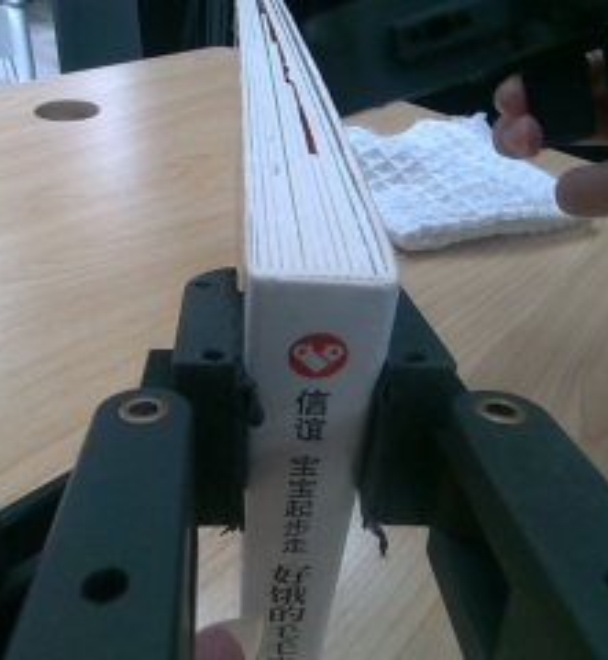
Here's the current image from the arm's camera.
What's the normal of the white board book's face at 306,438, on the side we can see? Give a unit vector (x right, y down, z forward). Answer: (0.05, 0.49, -0.87)
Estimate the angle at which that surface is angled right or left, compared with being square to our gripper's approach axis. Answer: 1 degree left
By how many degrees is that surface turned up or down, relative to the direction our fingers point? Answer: 12 degrees down
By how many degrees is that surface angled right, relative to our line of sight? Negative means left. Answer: 4
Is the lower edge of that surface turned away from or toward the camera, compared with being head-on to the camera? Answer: away
